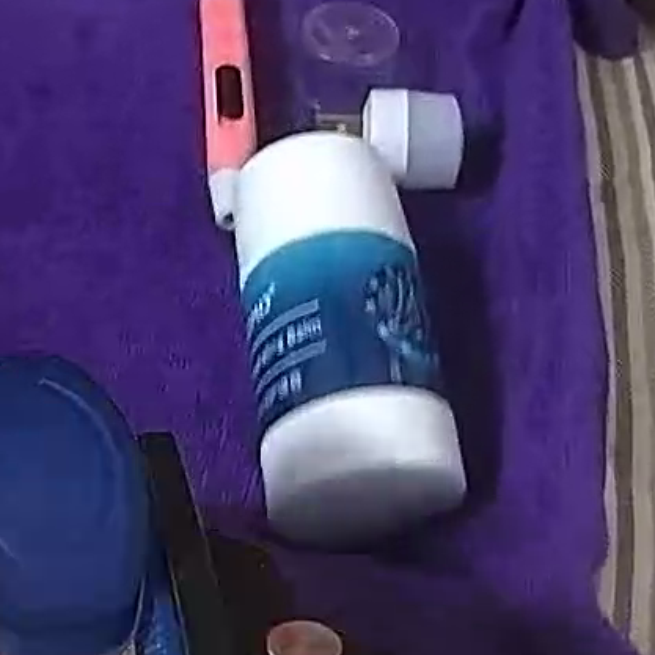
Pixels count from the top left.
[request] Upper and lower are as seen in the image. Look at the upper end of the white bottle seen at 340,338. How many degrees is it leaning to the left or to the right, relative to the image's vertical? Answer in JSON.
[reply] {"direction": "left", "degrees": 8}
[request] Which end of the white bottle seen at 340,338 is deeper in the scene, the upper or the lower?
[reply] The upper end
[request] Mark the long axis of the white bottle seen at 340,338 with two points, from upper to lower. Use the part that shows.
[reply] 307,133 and 364,544
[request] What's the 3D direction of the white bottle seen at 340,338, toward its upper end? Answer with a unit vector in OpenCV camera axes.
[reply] x=-0.12, y=-0.86, z=0.50
